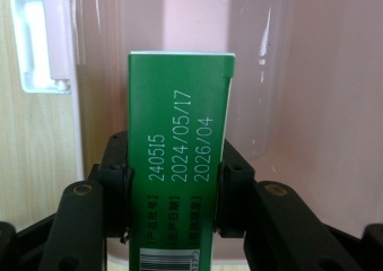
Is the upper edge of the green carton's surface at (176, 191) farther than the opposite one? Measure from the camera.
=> No
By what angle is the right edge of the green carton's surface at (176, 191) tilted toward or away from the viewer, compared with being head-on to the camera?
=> Away from the viewer by 6°
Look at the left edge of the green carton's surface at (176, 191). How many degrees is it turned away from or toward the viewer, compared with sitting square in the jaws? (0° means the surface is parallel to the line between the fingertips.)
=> Away from the viewer by 2°
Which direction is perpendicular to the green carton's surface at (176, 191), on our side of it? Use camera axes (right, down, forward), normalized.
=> x=0.16, y=0.23, z=-0.96
